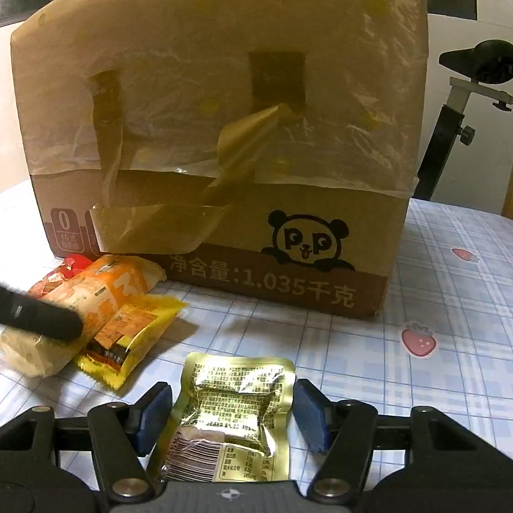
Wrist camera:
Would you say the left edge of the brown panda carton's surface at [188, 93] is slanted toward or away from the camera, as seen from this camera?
away
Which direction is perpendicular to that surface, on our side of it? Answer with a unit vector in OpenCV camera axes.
x=-0.31, y=0.48, z=-0.82
